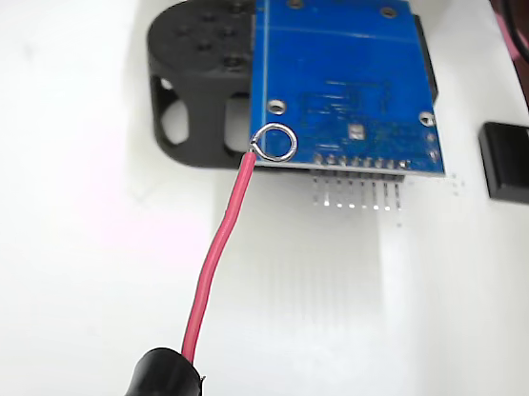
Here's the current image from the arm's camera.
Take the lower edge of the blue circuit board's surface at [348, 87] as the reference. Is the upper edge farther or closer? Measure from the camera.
farther
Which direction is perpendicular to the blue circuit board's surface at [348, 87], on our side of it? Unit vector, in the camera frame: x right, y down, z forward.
[0.06, -0.58, -0.81]
